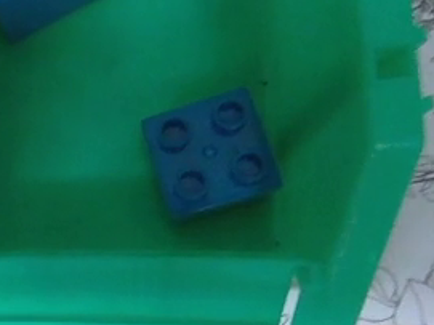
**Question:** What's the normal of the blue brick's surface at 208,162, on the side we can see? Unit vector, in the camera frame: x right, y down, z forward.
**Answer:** x=0.07, y=-0.24, z=-0.97

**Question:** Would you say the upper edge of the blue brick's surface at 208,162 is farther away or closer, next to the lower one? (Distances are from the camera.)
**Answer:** Farther away.

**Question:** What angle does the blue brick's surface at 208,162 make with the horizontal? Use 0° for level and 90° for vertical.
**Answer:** 3 degrees.

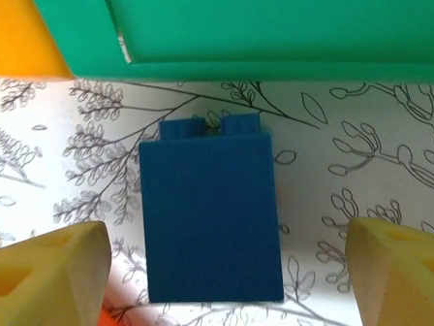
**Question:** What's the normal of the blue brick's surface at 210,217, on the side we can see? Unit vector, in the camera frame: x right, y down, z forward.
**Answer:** x=-0.11, y=0.14, z=-0.98

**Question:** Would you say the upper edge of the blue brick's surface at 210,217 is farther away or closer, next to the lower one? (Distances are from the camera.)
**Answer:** Closer.

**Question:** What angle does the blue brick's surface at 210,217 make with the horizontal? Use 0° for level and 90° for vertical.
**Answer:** 3 degrees.

